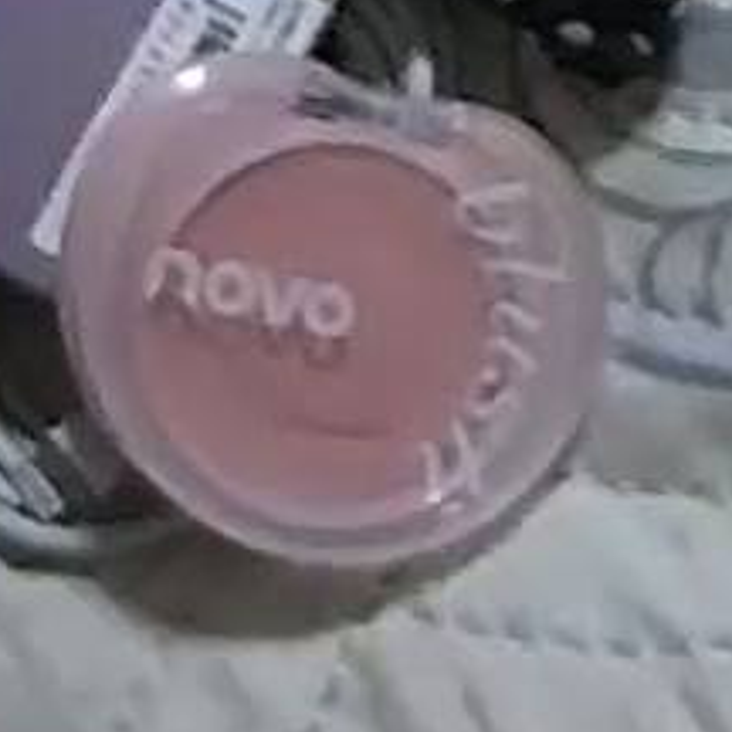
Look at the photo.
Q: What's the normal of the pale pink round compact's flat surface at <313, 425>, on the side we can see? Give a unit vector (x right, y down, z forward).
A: [0.28, 0.08, -0.96]
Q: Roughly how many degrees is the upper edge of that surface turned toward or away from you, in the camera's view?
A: Toward by 7 degrees.
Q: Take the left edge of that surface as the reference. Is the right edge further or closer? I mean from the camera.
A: Further.
